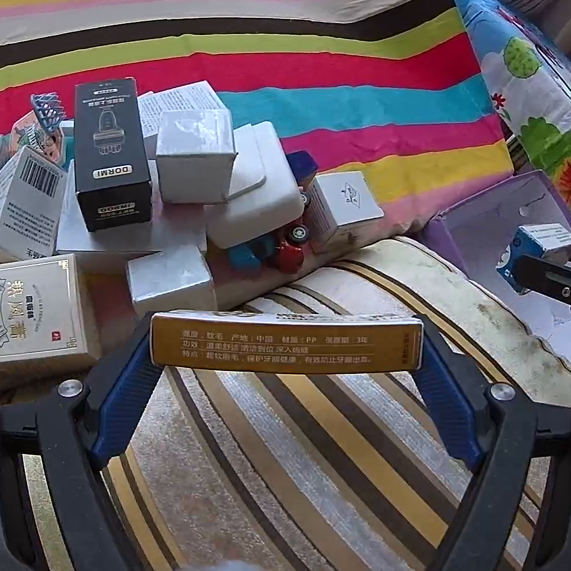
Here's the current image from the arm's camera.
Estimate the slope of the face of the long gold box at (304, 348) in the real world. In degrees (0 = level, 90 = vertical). 28 degrees
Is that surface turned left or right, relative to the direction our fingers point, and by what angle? Right by 2 degrees
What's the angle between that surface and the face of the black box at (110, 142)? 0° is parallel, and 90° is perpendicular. 28 degrees
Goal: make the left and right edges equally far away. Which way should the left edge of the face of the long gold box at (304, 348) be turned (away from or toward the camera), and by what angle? Turn it away from the camera by 6 degrees
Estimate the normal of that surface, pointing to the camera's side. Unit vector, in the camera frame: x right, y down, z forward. x=0.04, y=0.06, z=-1.00
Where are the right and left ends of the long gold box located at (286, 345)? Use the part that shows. (423, 341) and (149, 337)
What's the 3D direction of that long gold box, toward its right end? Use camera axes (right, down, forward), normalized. x=1.00, y=0.02, z=0.04
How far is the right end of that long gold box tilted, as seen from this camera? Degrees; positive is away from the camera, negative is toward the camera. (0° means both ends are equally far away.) 3
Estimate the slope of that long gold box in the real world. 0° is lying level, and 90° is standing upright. 14 degrees
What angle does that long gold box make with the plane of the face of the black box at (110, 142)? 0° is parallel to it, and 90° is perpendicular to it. 15 degrees
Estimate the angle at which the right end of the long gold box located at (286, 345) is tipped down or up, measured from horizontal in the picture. Down by 1 degree
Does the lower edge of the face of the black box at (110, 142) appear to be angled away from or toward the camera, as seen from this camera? Toward
